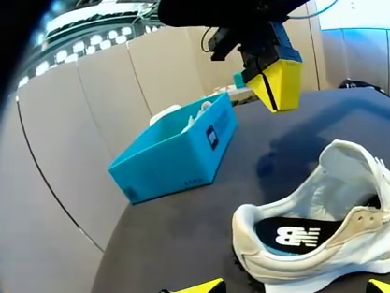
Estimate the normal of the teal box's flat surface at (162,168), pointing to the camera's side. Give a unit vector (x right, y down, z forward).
x=-0.31, y=0.49, z=-0.82
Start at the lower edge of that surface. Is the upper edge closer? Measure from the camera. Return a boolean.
True
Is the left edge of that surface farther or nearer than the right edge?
Farther.
